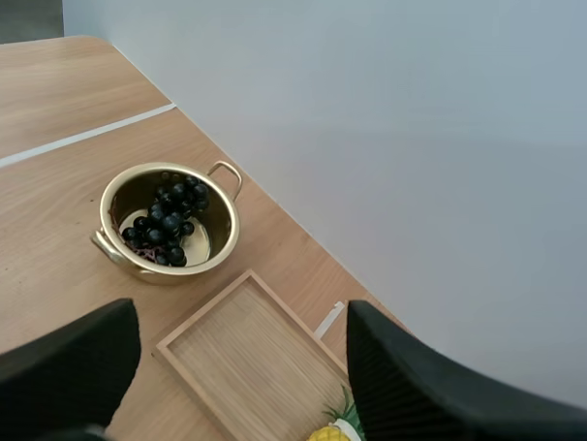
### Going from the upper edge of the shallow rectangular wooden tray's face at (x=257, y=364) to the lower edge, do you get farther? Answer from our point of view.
no

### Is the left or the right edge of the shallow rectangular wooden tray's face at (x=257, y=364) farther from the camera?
the right edge

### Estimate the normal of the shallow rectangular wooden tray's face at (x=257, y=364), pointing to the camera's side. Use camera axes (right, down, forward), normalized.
x=0.42, y=-0.57, z=-0.71

